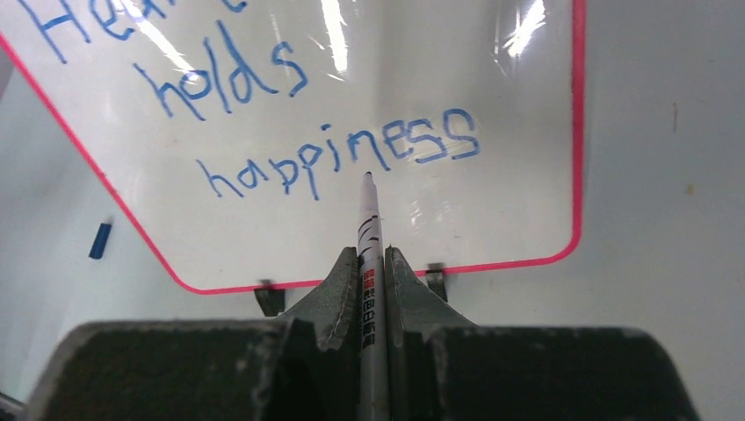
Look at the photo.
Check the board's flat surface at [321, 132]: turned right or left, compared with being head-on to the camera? left
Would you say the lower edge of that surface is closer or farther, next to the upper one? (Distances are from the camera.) farther
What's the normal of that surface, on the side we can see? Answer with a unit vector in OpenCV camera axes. [-0.16, 0.56, -0.82]
